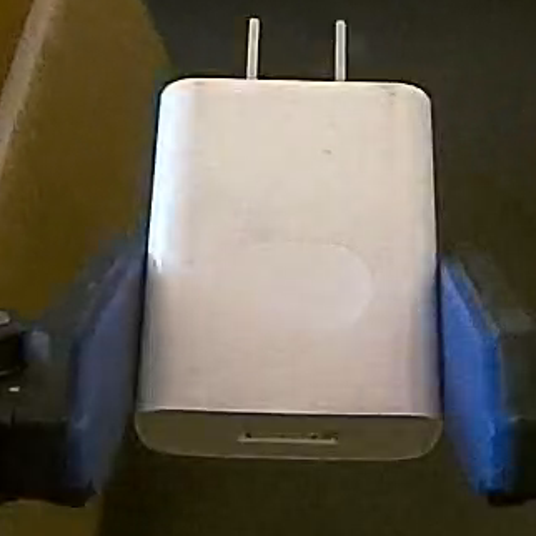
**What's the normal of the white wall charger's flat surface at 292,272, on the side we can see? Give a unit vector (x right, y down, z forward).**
x=-0.04, y=-0.34, z=-0.94

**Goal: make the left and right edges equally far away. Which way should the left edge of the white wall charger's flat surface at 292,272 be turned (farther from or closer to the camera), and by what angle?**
Turn it closer to the camera by 1°

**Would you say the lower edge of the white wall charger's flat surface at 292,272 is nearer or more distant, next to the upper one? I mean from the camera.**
Nearer

